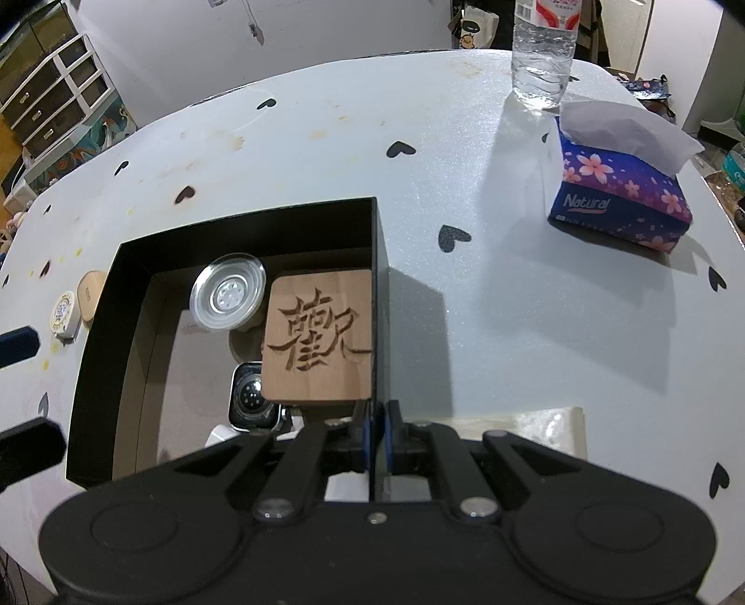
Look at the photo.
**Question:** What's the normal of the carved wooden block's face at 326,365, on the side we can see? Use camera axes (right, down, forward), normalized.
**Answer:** x=-0.14, y=-0.43, z=-0.89

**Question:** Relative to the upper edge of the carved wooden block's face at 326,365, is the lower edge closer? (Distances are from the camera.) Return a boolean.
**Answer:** true

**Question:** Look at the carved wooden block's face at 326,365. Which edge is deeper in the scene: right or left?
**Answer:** left

